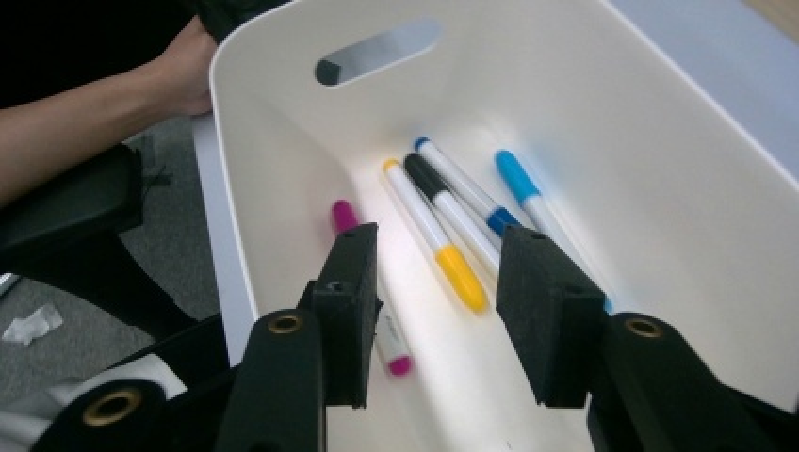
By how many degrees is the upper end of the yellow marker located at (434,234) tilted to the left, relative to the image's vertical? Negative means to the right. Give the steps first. Ends: upper (386,161); lower (483,309)
Result: 33
